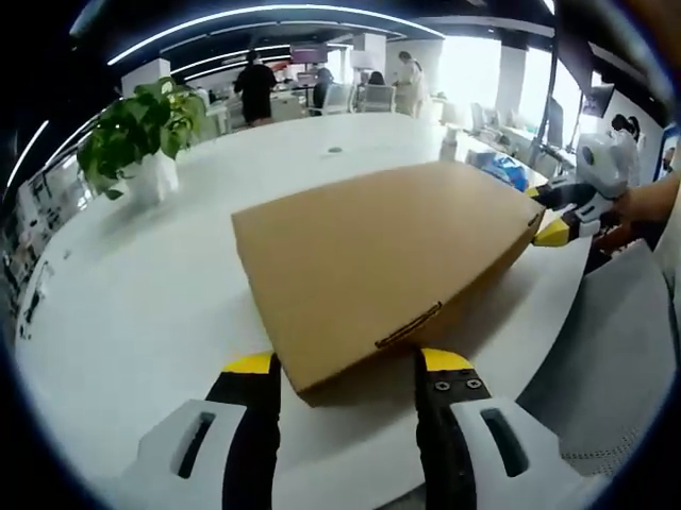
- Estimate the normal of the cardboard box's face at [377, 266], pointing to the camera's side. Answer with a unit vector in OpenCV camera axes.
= x=-0.03, y=-0.72, z=-0.70
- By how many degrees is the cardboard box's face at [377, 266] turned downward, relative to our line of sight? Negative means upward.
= -43
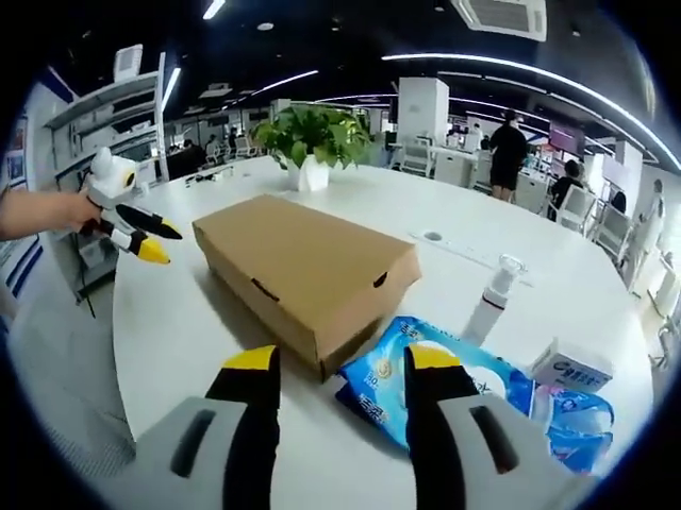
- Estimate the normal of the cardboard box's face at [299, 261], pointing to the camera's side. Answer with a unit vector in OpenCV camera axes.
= x=-0.01, y=-0.82, z=-0.57
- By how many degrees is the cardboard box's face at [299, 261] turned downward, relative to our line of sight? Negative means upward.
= -54
